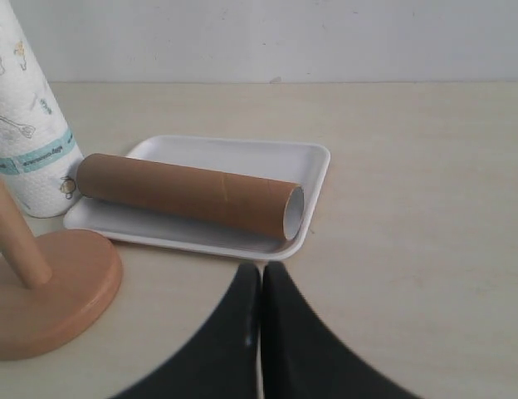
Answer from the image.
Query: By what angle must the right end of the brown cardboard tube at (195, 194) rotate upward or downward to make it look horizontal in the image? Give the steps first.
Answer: Ends: right (302, 217); left (77, 168)
Result: turn it 12 degrees upward
